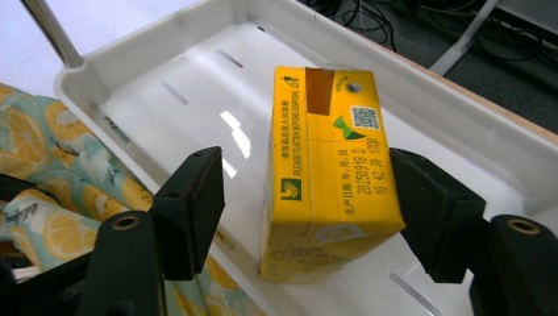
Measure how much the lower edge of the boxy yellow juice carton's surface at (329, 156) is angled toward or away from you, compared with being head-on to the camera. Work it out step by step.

Normal (right, down, forward): [0.07, -0.51, -0.86]
Result: toward me by 32 deg

